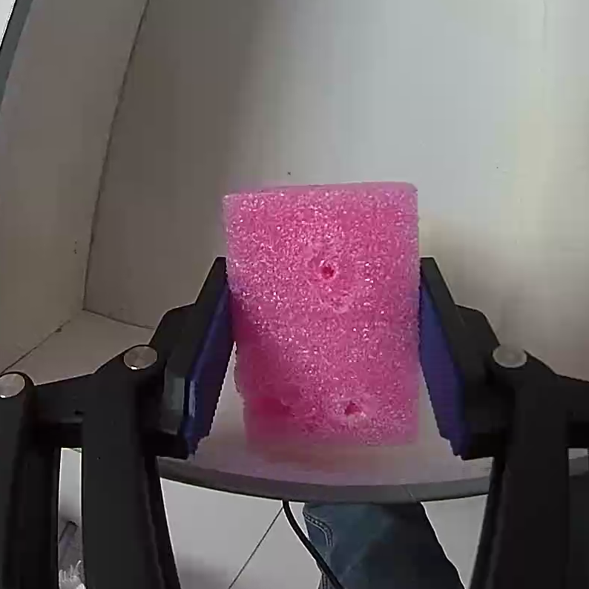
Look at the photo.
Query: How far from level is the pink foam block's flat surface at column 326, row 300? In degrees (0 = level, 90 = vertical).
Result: 12°
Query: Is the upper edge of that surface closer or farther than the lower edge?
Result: closer
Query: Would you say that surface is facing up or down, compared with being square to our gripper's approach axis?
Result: up
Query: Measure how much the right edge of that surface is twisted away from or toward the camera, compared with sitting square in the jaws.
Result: toward by 5°
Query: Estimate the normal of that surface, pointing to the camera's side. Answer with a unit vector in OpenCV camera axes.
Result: [-0.13, 0.27, -0.96]
